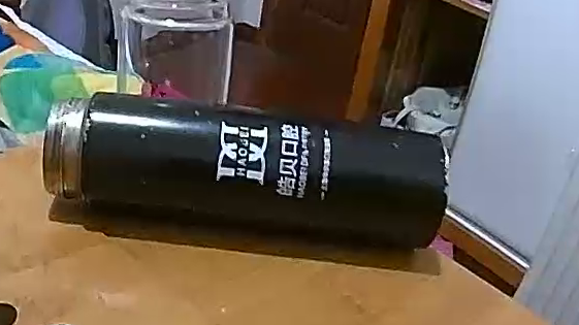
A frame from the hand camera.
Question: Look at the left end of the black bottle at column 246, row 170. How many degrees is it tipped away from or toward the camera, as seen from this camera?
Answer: Toward the camera by 7°

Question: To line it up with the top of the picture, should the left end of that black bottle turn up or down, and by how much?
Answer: Turn it down by 8°

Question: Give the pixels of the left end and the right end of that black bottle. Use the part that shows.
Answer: column 44, row 145 and column 446, row 201

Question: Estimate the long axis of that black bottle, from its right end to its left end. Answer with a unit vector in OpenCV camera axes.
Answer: (-0.98, -0.13, -0.17)

